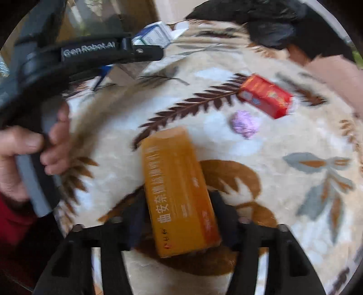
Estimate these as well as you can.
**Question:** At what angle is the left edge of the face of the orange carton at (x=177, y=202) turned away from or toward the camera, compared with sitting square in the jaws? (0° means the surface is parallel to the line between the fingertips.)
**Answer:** away by 6°

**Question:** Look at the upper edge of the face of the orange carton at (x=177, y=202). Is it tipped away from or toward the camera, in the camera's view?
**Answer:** away

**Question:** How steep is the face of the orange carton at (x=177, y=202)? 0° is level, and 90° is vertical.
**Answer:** 1°

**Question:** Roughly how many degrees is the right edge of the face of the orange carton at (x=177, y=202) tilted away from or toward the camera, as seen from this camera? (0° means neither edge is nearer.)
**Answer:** toward by 7°

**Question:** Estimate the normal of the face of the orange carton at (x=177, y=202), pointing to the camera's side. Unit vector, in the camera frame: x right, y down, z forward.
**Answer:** x=-0.09, y=-0.54, z=-0.84

